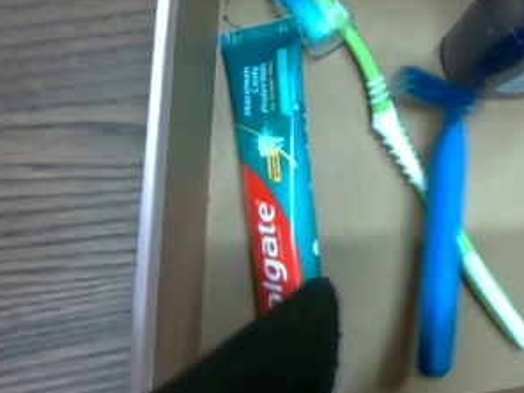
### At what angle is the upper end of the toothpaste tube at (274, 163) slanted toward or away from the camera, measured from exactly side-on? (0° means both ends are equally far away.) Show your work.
Ends: upper (259, 20); lower (290, 308)
Axis, lower to upper (right, down, forward): [-0.12, -0.99, 0.08]
Result: away from the camera by 8 degrees

